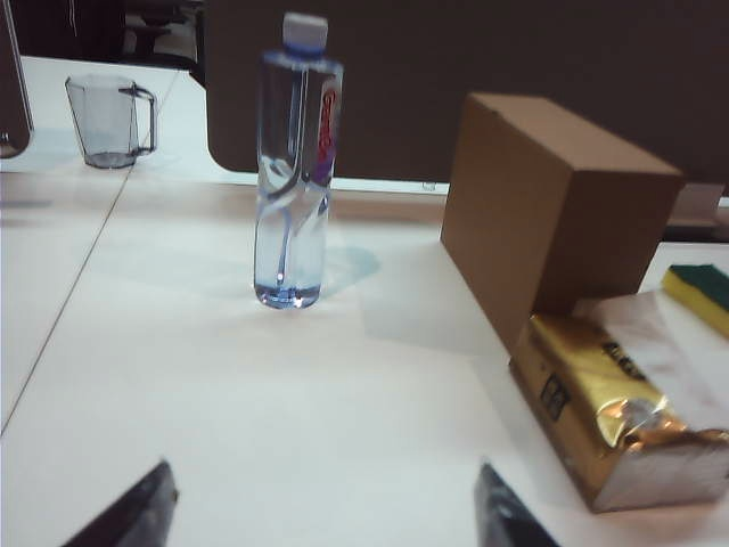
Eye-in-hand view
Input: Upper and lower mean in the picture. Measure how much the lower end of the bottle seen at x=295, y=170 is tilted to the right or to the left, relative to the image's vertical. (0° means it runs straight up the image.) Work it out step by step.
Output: Ends: lower x=284, y=309; upper x=306, y=15
Result: Left by 4°
